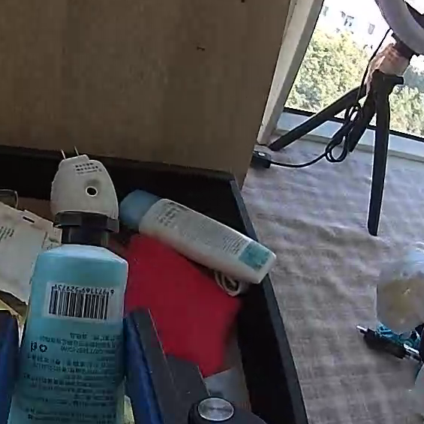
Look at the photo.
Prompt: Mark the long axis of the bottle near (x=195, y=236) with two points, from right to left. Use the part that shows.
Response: (x=268, y=273) and (x=122, y=199)

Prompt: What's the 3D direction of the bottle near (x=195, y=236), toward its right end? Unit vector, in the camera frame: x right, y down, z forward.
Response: (0.85, 0.40, -0.34)

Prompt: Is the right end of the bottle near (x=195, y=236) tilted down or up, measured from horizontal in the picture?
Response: Down

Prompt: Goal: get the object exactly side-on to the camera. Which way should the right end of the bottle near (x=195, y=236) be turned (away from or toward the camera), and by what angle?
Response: Turn it 21 deg away from the camera

